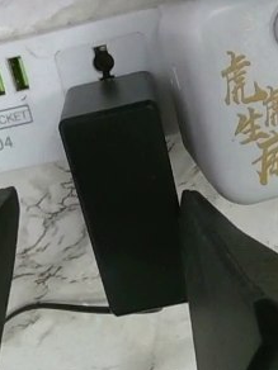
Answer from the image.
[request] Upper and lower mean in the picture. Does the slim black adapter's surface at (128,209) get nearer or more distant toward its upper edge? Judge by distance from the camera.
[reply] Nearer.
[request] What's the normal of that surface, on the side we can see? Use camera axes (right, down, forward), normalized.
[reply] (-0.01, 0.37, -0.93)
